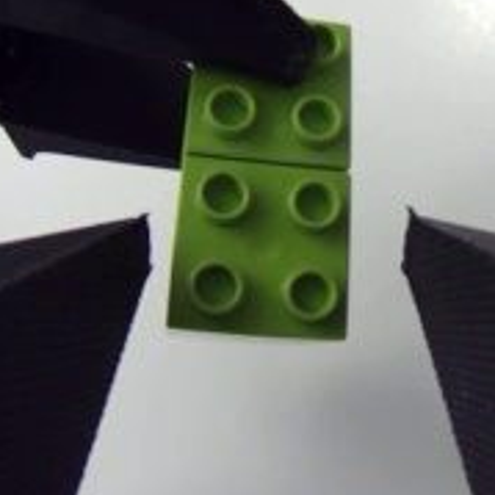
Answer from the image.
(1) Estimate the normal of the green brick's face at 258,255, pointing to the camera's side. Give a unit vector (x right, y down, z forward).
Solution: x=0.02, y=-0.12, z=-0.99
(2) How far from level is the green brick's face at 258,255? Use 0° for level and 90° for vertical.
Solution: 45 deg
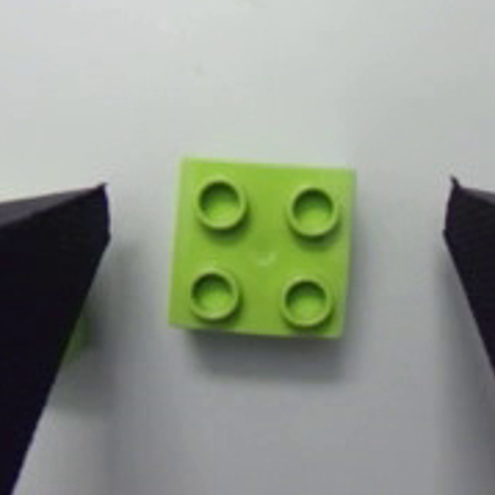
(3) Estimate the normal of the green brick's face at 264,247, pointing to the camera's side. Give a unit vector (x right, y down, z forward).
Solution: x=-0.03, y=0.08, z=-1.00
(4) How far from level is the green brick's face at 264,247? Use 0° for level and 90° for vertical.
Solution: 1 deg
